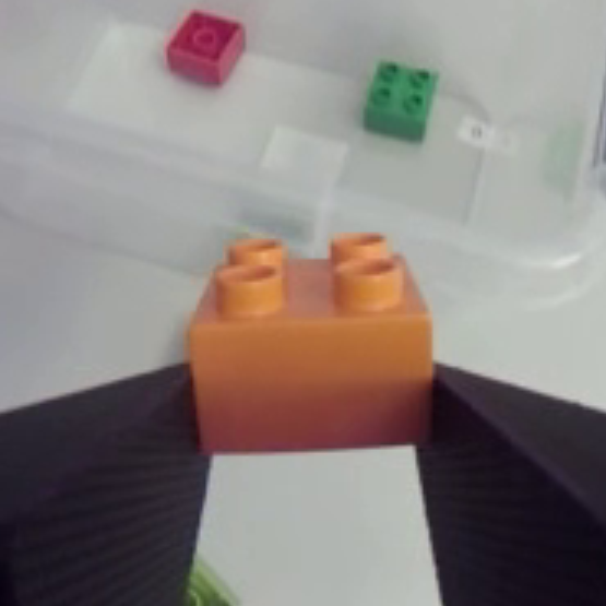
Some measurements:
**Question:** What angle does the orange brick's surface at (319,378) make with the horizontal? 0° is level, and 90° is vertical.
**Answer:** 36 degrees.

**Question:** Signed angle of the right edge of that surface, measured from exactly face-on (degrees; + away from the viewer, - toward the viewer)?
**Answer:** 0

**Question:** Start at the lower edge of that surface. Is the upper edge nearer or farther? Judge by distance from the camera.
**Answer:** Nearer.

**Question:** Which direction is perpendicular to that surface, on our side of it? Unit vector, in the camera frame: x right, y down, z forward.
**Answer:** [-0.02, 0.32, -0.95]

